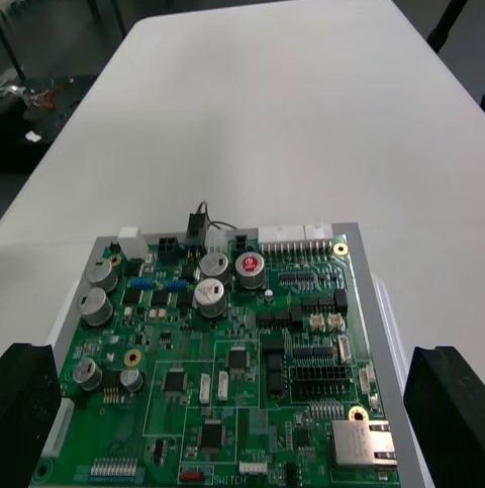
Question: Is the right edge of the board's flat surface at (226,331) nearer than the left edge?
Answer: Yes.

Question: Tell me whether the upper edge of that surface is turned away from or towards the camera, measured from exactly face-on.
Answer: Away from the camera.

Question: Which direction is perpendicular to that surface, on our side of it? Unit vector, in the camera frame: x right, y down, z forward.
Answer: [-0.12, -0.61, -0.79]

